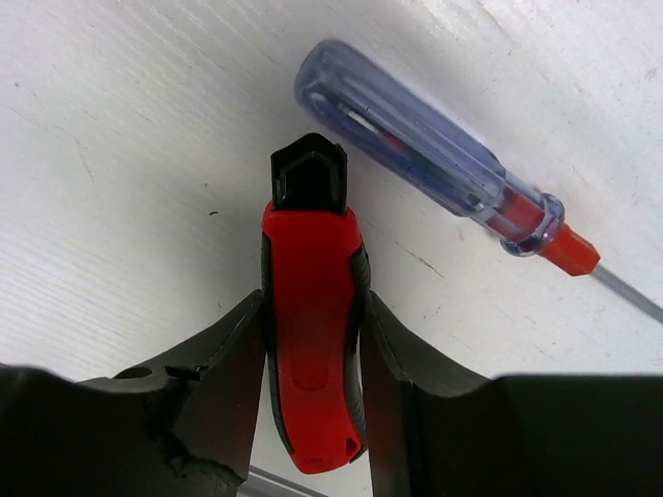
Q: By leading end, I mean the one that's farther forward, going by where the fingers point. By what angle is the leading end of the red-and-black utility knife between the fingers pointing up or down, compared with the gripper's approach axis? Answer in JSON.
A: {"direction": "up", "degrees": 68}
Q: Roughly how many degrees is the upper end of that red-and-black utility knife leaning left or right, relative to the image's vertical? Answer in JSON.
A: {"direction": "left", "degrees": 1}
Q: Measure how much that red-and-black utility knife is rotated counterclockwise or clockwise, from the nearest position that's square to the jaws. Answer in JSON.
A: {"direction": "none", "degrees": 0}
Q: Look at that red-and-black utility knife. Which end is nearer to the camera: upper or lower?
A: upper
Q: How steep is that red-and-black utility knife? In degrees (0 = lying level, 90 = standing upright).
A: 6°
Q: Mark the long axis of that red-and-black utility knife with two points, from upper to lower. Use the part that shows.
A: (309, 134) and (316, 473)
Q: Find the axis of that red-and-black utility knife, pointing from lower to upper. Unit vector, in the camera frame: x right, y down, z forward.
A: [0.01, -0.89, -0.47]
